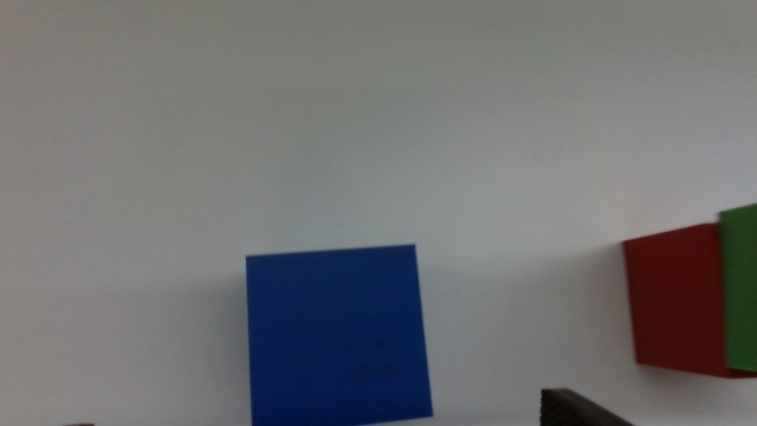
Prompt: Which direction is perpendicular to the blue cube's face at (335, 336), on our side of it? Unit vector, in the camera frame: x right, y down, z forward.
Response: x=0.06, y=-0.08, z=-1.00

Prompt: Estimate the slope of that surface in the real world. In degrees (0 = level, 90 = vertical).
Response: 3 degrees

